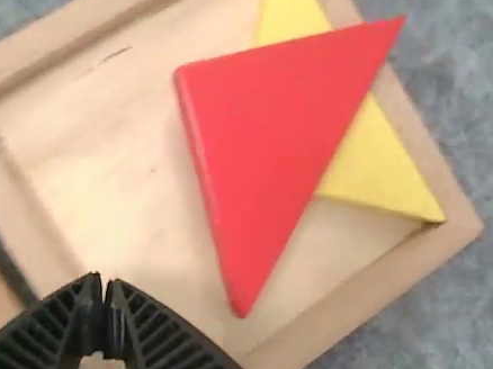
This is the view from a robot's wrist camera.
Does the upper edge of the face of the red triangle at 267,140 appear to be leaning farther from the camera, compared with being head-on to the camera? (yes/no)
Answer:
yes
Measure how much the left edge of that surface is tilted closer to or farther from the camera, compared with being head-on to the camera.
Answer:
25° closer to the camera
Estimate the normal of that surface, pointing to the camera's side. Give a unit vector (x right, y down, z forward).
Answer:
[0.39, -0.08, -0.92]
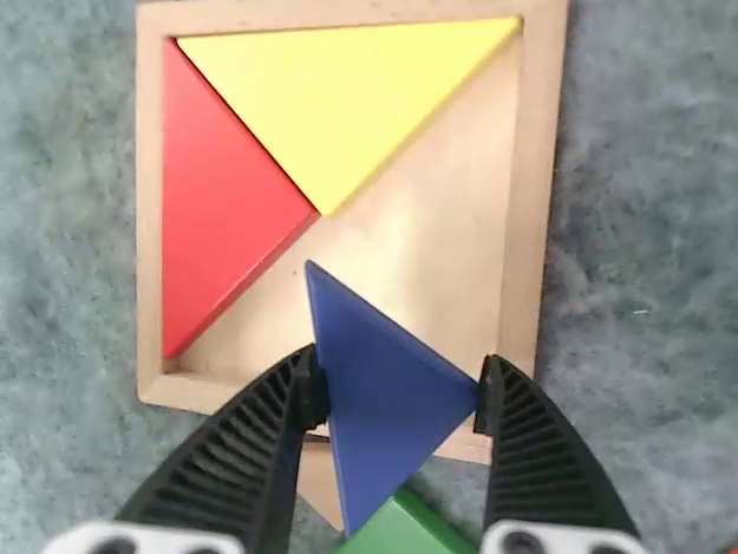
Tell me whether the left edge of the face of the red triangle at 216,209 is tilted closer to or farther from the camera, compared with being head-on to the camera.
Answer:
farther from the camera
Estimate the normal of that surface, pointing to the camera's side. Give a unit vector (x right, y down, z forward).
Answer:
[-0.36, 0.12, -0.93]
